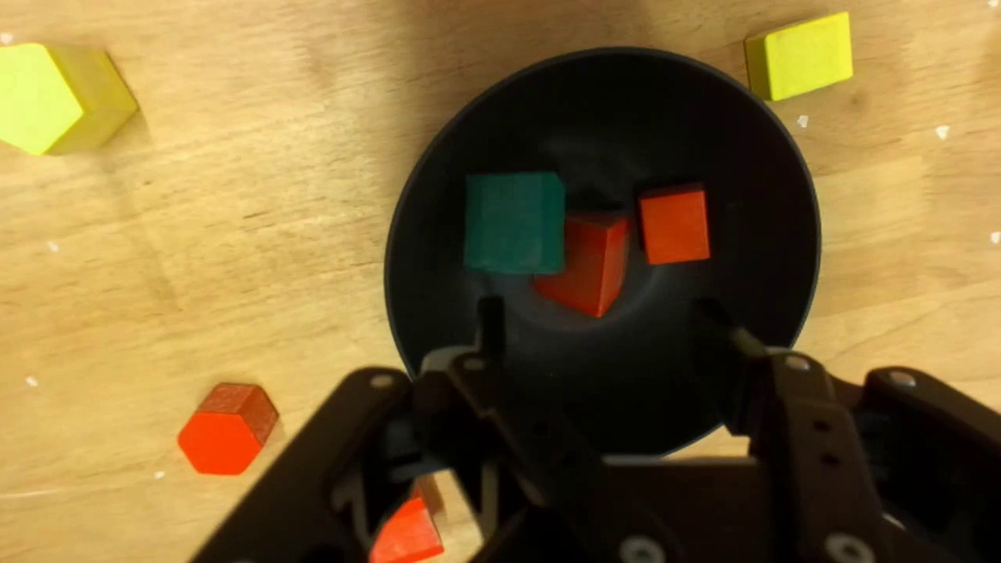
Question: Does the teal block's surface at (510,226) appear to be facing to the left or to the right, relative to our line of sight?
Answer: left

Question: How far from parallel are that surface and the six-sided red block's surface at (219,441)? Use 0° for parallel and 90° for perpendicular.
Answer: 30 degrees

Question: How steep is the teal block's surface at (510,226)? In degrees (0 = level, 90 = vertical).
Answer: 30 degrees

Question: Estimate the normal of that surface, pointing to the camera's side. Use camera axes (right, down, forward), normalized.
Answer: x=-0.42, y=0.18, z=-0.89

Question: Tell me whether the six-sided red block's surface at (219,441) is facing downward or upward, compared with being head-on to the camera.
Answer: down

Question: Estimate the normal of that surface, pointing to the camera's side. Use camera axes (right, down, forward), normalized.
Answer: x=0.07, y=0.33, z=-0.94

